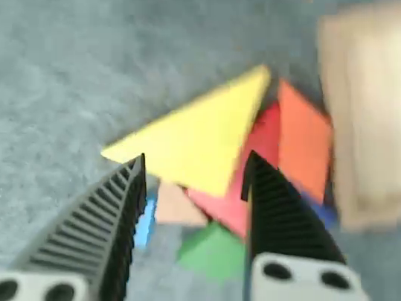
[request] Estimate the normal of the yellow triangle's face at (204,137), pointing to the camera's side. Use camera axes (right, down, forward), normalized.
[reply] [0.00, 0.31, -0.95]
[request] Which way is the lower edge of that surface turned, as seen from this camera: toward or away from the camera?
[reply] away from the camera
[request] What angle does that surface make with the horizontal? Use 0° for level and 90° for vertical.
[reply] 5 degrees
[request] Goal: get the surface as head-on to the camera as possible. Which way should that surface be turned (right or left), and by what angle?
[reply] turn it 1 degree left
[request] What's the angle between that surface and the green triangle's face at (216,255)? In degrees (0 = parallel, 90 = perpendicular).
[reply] 19 degrees
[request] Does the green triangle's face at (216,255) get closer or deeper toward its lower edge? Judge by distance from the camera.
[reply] deeper
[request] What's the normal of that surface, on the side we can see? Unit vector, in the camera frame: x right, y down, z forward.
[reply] [0.06, 0.59, -0.80]
